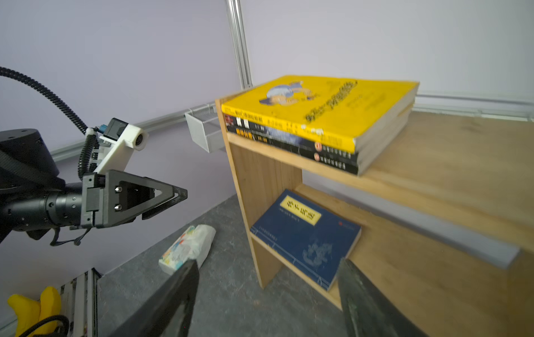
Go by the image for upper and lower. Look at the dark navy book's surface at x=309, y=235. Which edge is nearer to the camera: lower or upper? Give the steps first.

Normal (right, down, forward): (-0.19, -0.79, -0.58)
Result: The lower edge

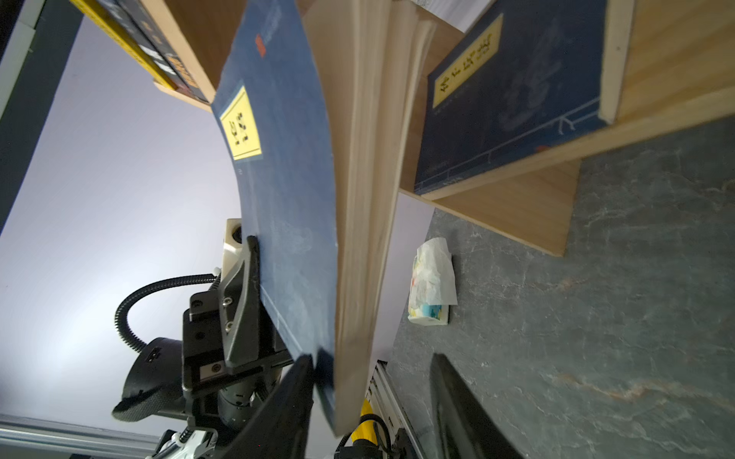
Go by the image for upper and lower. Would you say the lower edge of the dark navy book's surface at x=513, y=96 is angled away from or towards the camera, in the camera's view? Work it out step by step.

Normal (right, down, forward): (-0.95, -0.22, -0.24)
Result: Towards the camera

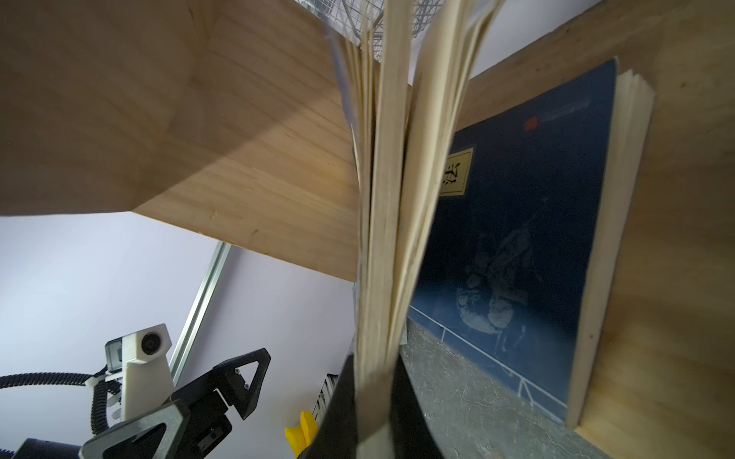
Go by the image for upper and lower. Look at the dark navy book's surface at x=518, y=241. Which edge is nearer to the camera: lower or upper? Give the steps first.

Normal (right, down, forward): (-0.89, -0.24, -0.38)
Result: The lower edge

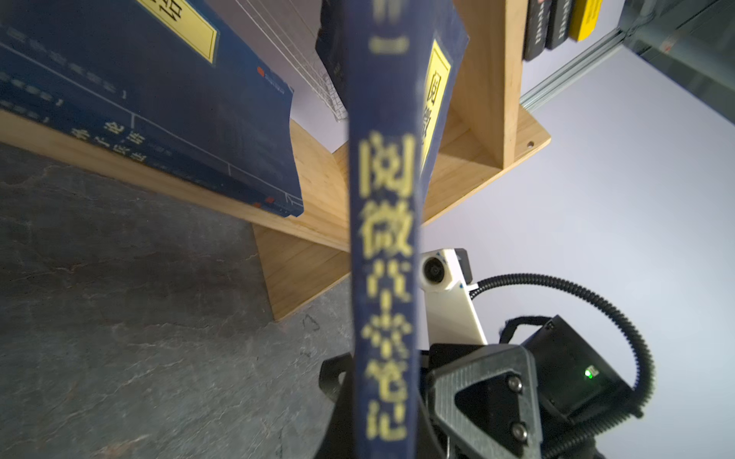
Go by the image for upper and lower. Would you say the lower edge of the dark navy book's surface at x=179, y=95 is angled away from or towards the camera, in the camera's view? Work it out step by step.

Normal (right, down, forward): (0.86, -0.35, -0.36)
Result: Towards the camera

